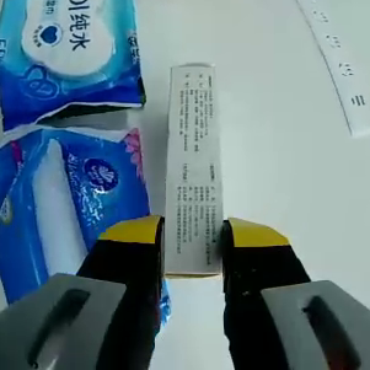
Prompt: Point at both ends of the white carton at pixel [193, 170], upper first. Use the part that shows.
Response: [197, 64] and [190, 275]

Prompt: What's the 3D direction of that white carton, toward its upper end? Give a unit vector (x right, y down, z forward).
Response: x=0.04, y=-0.97, z=0.24

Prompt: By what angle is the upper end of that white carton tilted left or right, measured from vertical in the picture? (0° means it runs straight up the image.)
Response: right by 2°

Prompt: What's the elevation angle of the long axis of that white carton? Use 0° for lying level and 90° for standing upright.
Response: 9°

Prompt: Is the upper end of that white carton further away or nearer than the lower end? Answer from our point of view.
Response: further away

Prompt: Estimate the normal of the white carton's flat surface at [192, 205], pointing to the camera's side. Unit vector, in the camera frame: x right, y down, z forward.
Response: x=0.00, y=-0.27, z=-0.96

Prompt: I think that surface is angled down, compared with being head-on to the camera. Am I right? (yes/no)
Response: no

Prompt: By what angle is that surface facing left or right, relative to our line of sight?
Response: right by 1°

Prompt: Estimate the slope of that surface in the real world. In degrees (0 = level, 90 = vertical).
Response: 17°

